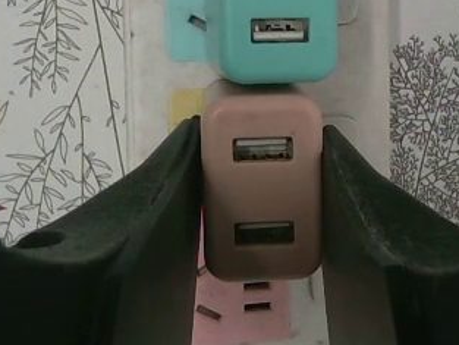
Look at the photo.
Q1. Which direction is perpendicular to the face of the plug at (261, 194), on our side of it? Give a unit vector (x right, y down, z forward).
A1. [0.00, 0.23, -0.97]

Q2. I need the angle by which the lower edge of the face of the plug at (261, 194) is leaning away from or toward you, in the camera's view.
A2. Away by 15°.

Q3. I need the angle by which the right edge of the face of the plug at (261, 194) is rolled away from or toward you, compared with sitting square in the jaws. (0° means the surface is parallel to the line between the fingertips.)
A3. Away by 4°.

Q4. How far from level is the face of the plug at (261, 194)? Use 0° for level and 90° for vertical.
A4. 6°.

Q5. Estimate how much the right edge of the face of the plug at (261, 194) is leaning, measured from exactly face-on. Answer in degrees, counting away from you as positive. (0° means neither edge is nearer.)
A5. 3

